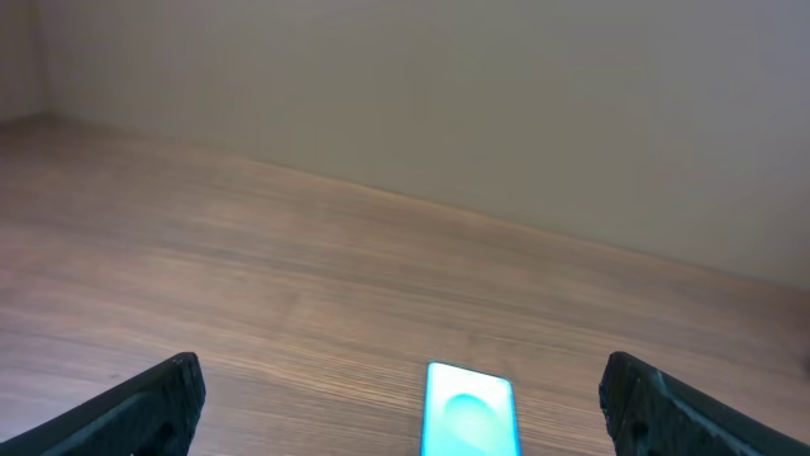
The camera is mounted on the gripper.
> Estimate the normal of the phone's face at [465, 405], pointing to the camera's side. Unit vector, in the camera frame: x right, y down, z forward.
x=0.19, y=-0.86, z=-0.47
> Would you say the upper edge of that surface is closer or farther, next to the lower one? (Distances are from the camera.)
Farther.
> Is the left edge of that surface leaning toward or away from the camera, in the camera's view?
Toward the camera.
